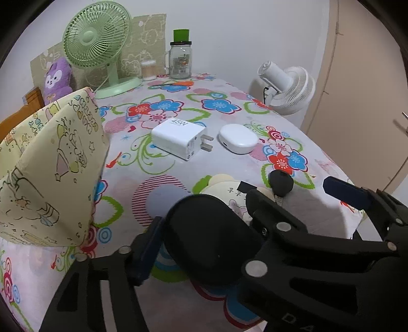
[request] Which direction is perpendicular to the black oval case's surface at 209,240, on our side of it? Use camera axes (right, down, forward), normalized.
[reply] [-0.27, -0.61, -0.74]
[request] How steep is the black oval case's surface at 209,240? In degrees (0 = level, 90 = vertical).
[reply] 19°
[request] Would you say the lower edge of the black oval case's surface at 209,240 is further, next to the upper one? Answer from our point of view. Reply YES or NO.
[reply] NO
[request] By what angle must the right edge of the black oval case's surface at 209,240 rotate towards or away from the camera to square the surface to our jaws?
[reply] turn it away from the camera by 16°
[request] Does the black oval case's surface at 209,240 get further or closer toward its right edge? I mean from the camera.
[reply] closer
